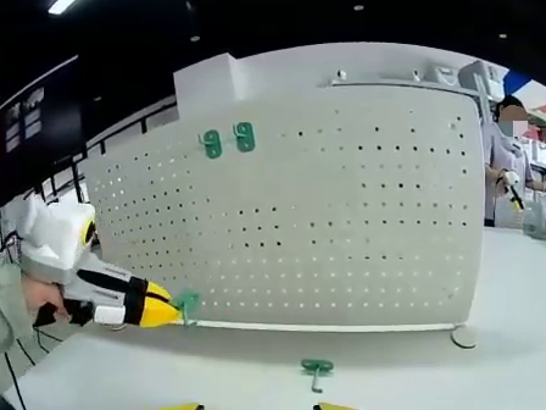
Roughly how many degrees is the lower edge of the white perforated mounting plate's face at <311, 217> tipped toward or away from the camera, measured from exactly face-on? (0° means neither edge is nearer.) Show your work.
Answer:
Normal (right, down, forward): x=-0.23, y=0.15, z=-0.96
Result: away by 11 degrees
